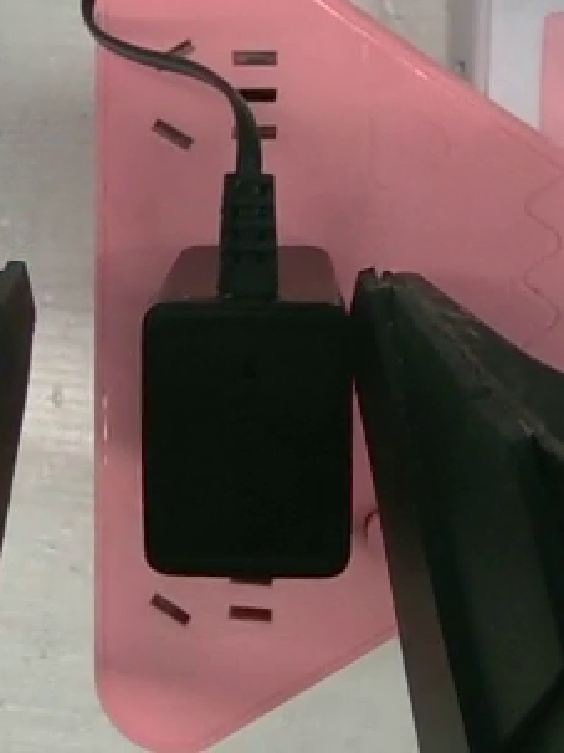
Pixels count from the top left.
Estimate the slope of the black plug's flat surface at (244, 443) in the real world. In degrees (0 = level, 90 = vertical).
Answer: 7 degrees
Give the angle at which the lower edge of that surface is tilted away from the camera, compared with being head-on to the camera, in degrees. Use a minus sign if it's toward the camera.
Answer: 13
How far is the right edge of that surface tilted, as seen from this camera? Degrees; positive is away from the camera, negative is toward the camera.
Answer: 5
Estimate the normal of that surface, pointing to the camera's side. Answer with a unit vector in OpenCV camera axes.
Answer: x=0.12, y=0.16, z=-0.98
